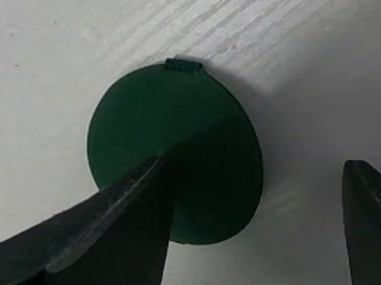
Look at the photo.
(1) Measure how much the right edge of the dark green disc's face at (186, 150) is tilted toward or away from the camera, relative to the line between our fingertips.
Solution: toward the camera by 13 degrees
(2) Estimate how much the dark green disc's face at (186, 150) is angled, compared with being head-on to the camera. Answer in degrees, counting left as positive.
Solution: 24
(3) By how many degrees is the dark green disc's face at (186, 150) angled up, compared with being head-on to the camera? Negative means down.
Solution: -19
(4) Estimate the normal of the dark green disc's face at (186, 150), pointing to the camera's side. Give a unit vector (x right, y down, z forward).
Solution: x=-0.38, y=0.29, z=-0.88
